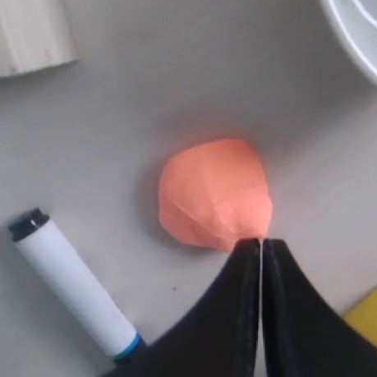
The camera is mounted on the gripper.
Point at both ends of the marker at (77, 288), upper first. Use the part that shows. (19, 216) and (134, 359)
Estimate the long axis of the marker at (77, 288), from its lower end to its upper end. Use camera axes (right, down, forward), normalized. [-0.51, -0.82, -0.28]
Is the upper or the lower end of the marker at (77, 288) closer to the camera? Upper
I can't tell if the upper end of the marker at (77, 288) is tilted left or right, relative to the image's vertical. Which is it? Left
